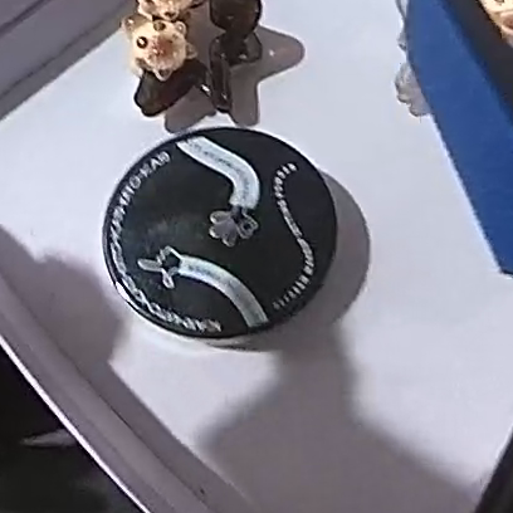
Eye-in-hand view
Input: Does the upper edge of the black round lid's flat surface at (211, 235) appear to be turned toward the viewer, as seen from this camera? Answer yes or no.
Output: No
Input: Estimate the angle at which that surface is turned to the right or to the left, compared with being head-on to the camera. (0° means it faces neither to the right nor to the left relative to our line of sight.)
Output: To the left by 6 degrees
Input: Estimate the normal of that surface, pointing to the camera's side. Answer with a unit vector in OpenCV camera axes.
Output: x=-0.05, y=-0.17, z=-0.98
